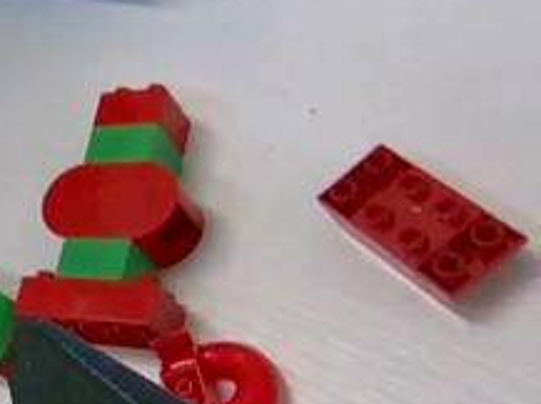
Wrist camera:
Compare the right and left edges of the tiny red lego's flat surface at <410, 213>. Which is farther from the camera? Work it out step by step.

Normal (right, down, forward): (-0.31, -0.44, -0.84)
Result: The left edge

